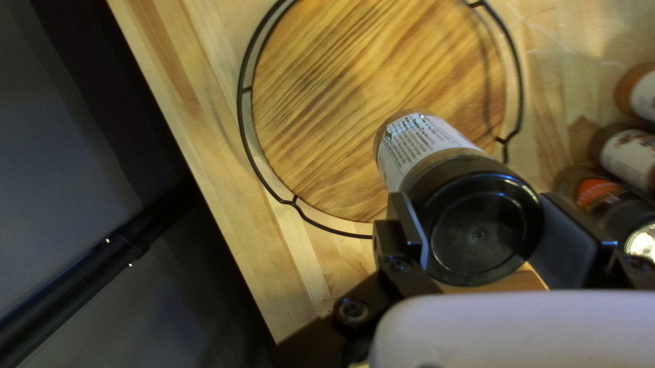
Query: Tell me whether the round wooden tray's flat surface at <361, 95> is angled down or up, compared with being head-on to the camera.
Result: down
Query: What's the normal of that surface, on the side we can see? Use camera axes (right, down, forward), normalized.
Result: x=-0.10, y=0.38, z=-0.92
